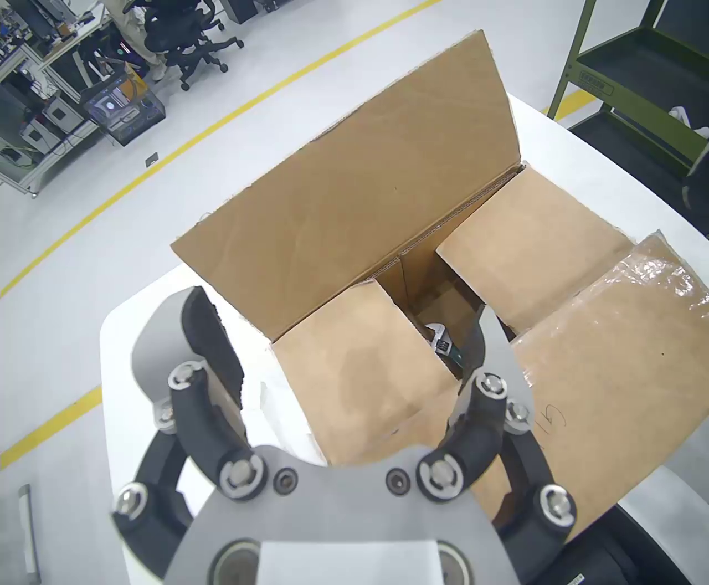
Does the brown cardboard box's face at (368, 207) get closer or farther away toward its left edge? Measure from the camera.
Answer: Closer
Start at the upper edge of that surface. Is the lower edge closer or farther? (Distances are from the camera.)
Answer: Farther
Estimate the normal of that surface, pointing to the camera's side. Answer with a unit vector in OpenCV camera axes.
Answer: [0.31, 0.52, -0.80]
